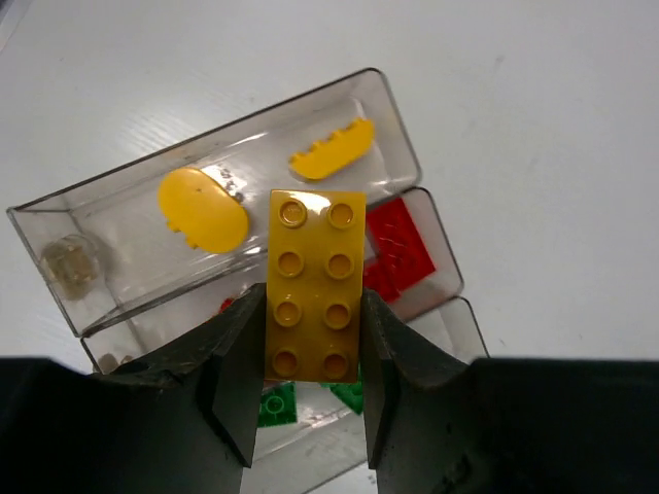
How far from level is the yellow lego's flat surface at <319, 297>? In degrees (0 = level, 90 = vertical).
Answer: 12°
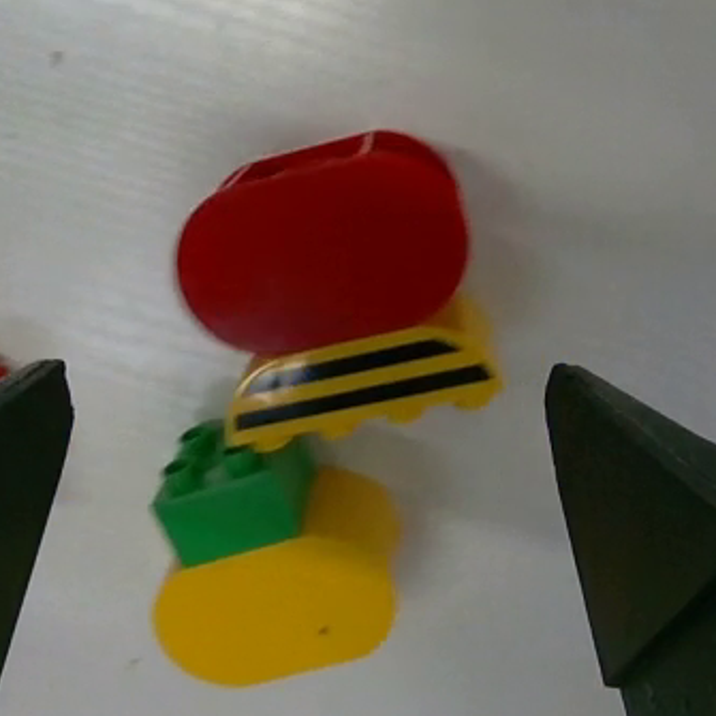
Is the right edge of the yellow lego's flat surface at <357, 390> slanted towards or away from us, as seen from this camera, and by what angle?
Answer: towards by 4°
